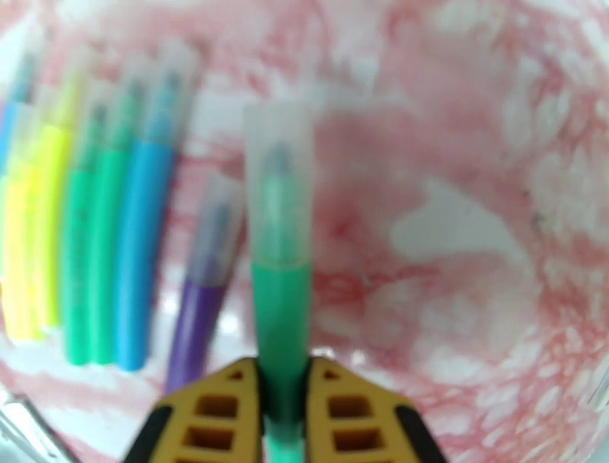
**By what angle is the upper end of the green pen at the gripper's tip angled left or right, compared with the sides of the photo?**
0°.

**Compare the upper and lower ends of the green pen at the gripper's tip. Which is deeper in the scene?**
The lower end.

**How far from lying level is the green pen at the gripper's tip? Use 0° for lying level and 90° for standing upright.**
3°.

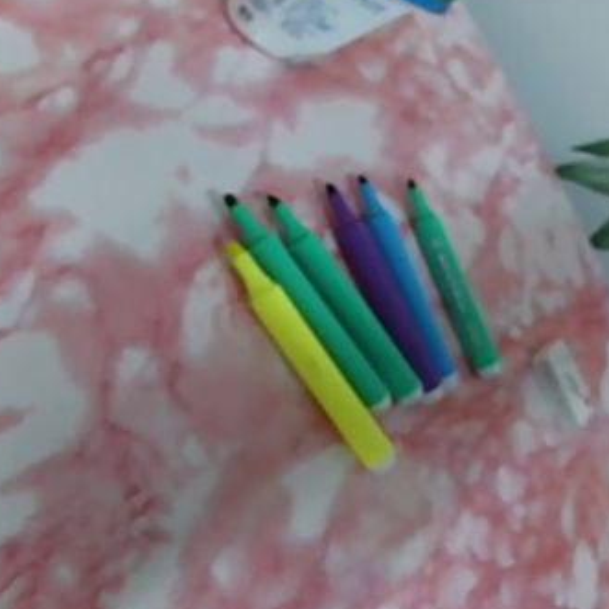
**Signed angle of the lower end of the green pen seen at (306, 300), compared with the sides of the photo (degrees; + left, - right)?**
-37

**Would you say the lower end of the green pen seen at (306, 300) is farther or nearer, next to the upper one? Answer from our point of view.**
Farther.

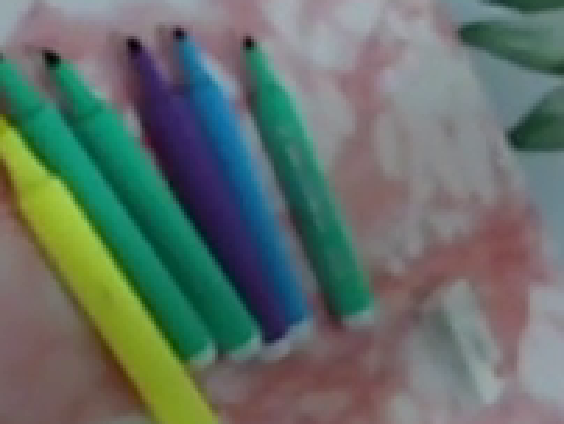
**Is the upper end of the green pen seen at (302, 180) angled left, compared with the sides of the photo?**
Yes.

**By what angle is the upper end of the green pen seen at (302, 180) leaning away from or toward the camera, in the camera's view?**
Away from the camera by 3°.

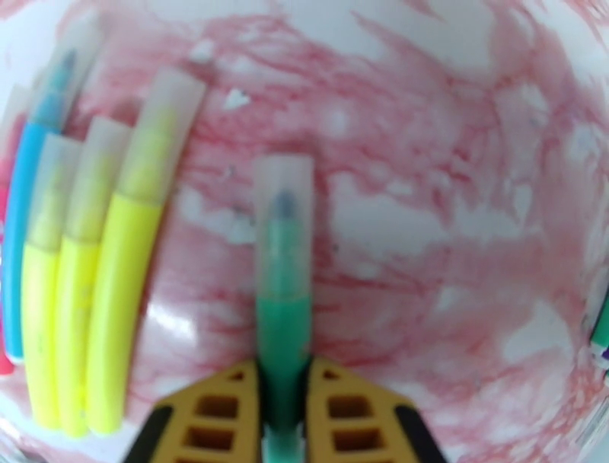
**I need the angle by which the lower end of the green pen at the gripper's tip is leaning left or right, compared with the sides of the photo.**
0°.

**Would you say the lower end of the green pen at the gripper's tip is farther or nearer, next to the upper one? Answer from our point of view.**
Farther.

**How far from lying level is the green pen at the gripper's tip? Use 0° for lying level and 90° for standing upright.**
4°.

